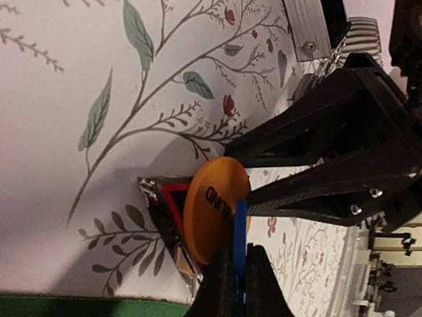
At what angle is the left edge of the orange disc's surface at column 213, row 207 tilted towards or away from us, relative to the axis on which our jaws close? Towards by 55°
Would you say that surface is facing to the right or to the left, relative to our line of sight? Right
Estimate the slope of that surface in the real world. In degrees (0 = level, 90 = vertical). 10°
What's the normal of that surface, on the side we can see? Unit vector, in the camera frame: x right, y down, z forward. (0.76, -0.16, -0.63)
